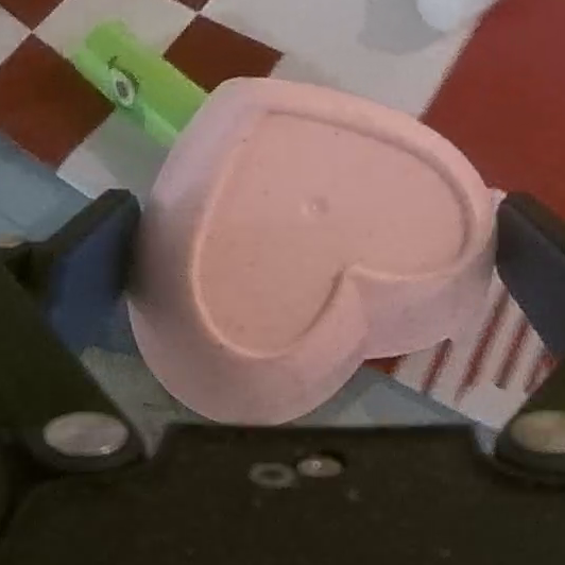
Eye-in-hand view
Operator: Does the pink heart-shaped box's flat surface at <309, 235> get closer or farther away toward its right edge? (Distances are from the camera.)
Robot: Farther away
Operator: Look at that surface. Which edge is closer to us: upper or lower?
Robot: The lower edge
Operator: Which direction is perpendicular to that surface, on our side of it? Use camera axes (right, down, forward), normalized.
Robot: [0.14, -0.22, -0.97]
